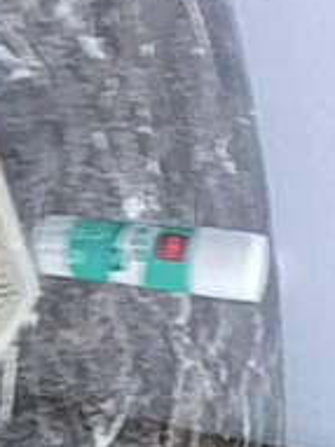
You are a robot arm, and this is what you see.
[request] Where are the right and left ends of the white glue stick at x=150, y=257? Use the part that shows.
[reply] x=268, y=269 and x=32, y=245
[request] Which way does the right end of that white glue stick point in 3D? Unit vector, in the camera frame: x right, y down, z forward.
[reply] (0.93, 0.06, -0.35)
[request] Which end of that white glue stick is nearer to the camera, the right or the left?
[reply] Right
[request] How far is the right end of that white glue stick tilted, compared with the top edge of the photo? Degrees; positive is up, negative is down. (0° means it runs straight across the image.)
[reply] -6
